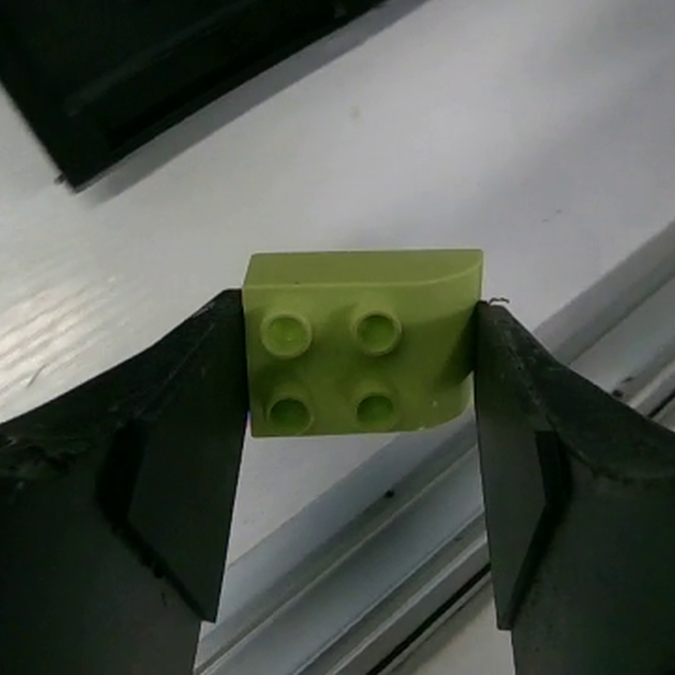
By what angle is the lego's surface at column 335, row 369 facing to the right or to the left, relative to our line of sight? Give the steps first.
Normal (right, down, forward): (0.10, 0.44, -0.89)
Result: right by 7°
